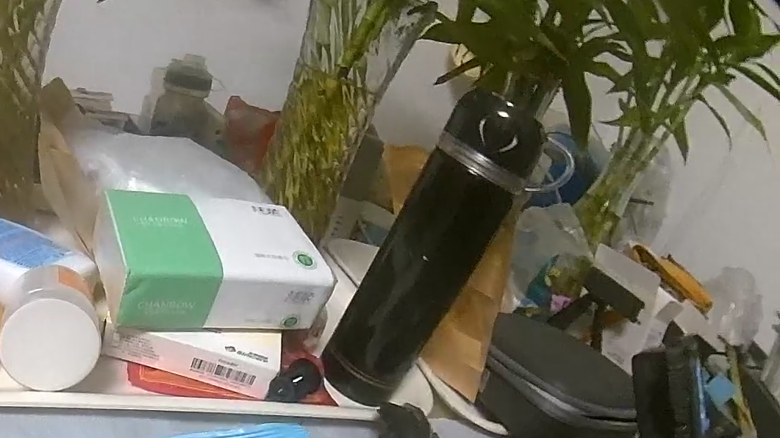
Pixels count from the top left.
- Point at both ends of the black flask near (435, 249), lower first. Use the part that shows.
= (348, 397) and (512, 101)
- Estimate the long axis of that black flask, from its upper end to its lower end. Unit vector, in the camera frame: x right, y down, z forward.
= x=-0.45, y=0.86, z=0.23
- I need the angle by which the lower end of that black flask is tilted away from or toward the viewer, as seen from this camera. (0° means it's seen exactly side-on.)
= away from the viewer by 15 degrees
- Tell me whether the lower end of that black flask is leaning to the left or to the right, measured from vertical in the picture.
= to the left
